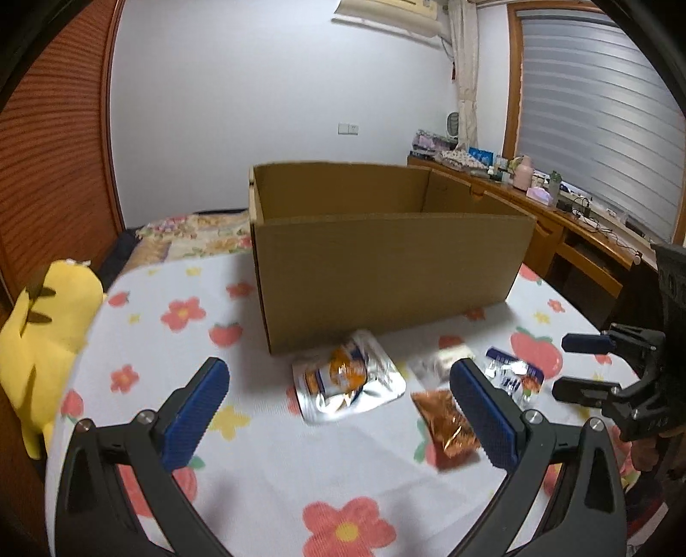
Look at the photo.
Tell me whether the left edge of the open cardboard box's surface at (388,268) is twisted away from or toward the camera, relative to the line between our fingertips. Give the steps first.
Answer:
Normal (right, down, forward): x=0.33, y=0.57, z=-0.75
Line between the fingertips: x=1.00, y=0.01, z=0.02
Result: Toward
